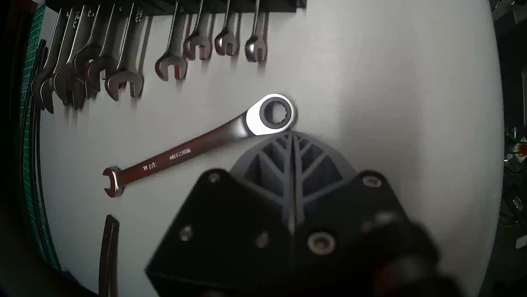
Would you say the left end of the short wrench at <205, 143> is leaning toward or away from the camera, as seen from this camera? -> away
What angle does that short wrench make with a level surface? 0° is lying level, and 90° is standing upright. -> 1°
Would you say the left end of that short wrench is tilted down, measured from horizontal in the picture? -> yes
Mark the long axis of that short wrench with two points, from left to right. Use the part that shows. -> <102, 185> and <293, 104>
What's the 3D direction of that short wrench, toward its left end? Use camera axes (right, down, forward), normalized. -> [-0.87, 0.34, 0.37]
